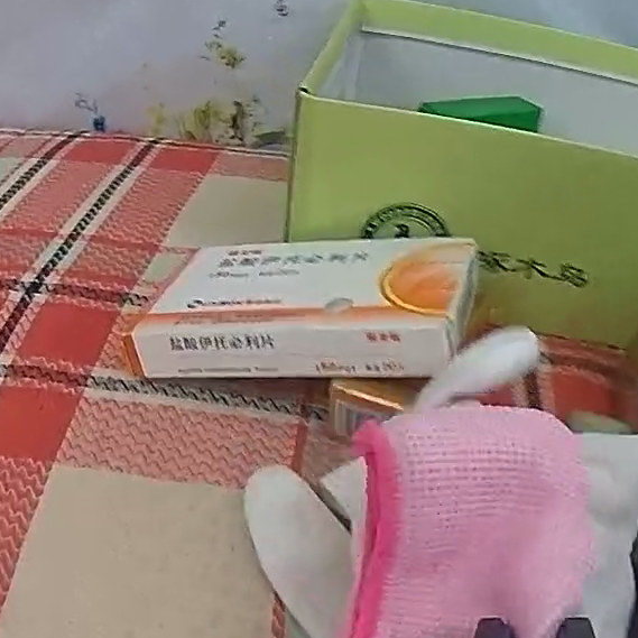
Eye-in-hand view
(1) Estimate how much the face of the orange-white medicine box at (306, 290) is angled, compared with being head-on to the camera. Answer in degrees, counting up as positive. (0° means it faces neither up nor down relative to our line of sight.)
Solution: 62
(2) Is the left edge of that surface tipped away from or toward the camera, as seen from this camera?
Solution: away from the camera
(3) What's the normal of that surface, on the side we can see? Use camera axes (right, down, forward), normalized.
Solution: x=-0.17, y=-0.86, z=-0.49
